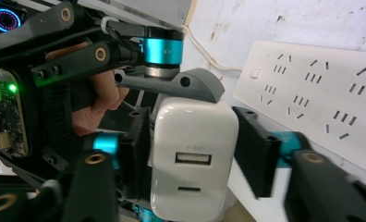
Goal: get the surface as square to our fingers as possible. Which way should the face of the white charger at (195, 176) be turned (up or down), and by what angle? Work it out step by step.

Normal (right, down, forward): [0.02, 0.35, -0.94]
Fingers: [-0.07, -0.31, 0.95]
Result: turn it up by 3°

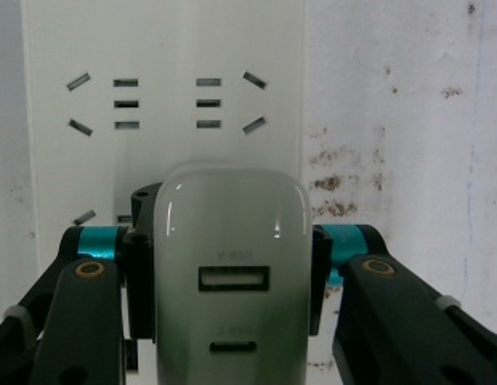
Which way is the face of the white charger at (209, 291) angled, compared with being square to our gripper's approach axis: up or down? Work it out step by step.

Normal (right, down, forward): [0.17, 0.02, -0.99]
Fingers: [-0.20, -0.31, 0.93]
Result: up

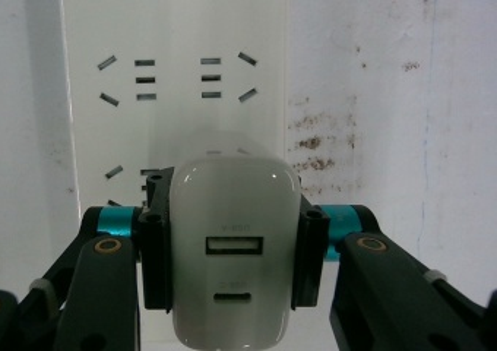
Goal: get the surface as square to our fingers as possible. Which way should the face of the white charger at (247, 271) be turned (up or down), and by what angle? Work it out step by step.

Normal (right, down, forward): [0.21, 0.22, -0.95]
Fingers: [-0.19, -0.31, 0.93]
Result: turn it down by 5°

